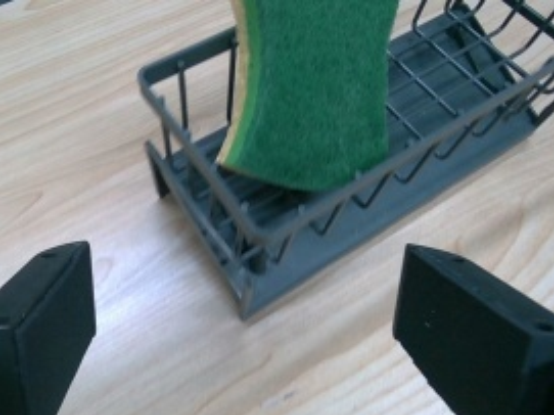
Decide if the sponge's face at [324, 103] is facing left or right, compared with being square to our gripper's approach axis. right
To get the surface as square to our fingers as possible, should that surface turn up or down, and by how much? 0°
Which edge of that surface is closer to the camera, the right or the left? left
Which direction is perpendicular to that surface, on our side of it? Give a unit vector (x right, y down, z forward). [0.50, 0.21, -0.84]
